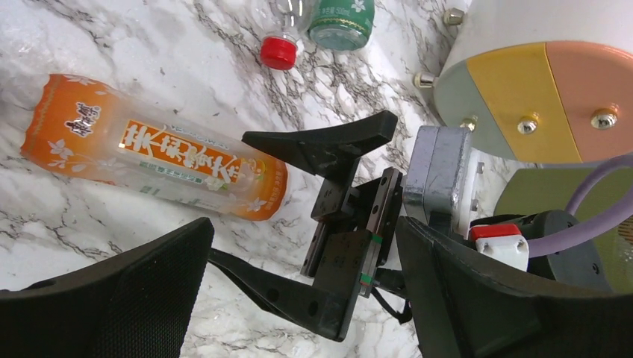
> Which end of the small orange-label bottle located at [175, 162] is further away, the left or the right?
Right
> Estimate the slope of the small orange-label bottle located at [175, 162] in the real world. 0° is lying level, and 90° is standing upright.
0 deg
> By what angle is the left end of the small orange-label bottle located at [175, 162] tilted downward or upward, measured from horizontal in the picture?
18 deg up
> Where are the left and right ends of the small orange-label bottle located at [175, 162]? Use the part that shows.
[32, 114] and [283, 197]
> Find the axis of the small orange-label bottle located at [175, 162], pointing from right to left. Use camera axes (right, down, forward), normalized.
[-0.74, -0.30, -0.60]
